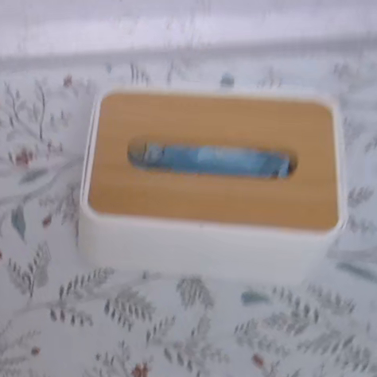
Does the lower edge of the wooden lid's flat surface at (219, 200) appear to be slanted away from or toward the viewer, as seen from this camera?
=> Toward the viewer.
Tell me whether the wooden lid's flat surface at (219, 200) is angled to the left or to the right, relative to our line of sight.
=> To the right.
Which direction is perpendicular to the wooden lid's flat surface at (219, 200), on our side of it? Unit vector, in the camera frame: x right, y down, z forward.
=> [0.18, -0.64, -0.74]
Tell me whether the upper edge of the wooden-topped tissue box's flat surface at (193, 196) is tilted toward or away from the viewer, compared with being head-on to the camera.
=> Away from the viewer.
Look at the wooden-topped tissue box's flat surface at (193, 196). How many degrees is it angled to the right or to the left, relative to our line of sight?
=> 14° to the right.
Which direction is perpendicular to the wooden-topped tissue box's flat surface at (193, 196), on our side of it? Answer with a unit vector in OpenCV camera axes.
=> [0.18, -0.64, -0.74]
